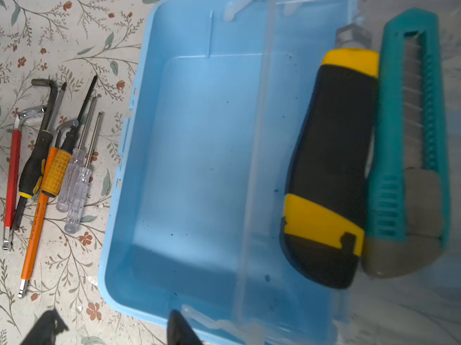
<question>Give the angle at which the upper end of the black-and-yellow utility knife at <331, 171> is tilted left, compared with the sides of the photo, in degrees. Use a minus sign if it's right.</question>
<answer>-8</answer>
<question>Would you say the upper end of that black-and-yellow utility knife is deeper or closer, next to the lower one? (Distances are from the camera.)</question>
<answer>Deeper.</answer>
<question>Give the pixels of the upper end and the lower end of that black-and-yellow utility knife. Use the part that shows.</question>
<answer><348, 46> and <315, 283></answer>
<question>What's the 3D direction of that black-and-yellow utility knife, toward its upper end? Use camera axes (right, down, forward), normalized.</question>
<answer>(0.17, -0.93, 0.32)</answer>
